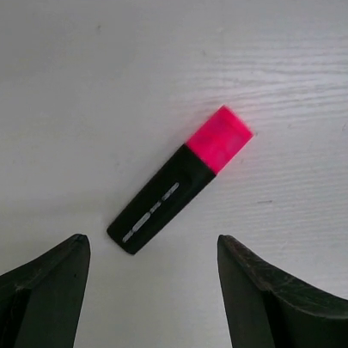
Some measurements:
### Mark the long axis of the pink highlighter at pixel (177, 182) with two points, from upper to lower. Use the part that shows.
(238, 118) and (118, 244)

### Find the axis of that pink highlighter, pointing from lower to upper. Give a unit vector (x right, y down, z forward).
[0.69, -0.72, -0.08]

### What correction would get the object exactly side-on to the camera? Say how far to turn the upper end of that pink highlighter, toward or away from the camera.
Turn it 5° away from the camera.

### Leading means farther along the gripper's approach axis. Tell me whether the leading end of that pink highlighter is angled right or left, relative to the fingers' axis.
Right.

